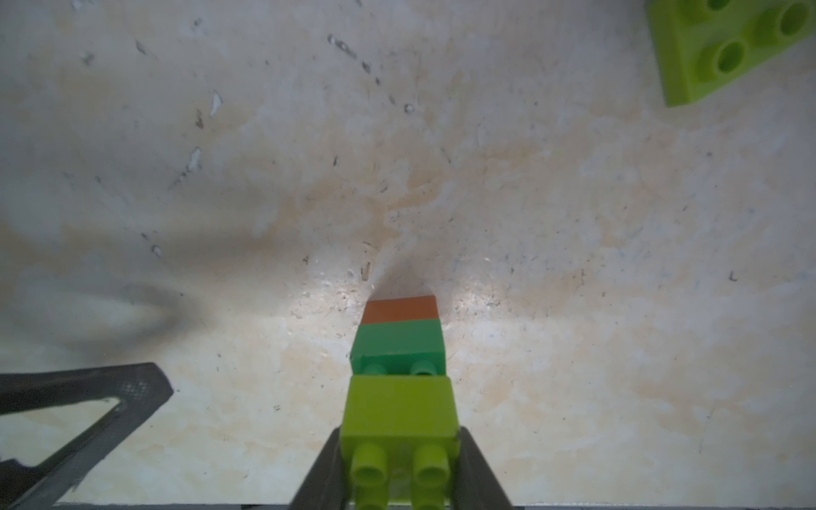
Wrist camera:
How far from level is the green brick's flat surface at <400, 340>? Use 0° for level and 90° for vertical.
89 deg
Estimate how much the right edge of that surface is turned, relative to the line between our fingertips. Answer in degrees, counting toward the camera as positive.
5
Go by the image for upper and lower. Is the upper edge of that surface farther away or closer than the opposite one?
farther away
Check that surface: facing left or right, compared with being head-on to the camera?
left
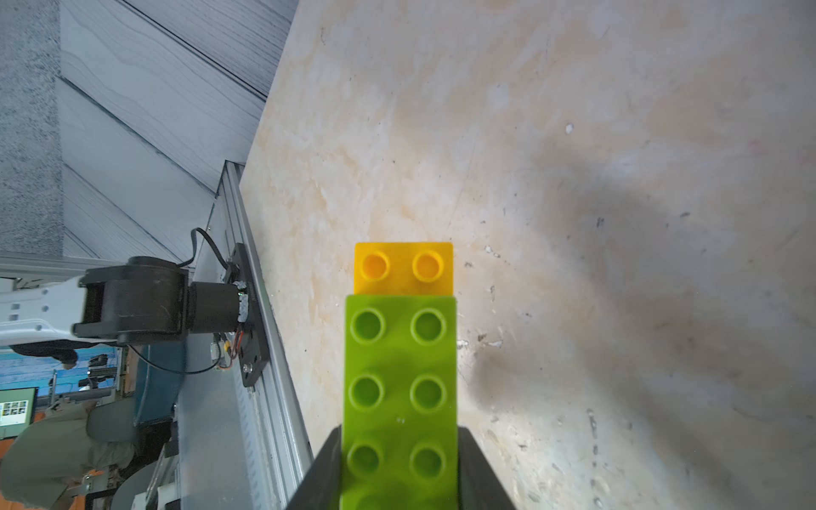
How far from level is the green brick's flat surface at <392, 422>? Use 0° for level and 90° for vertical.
42 deg
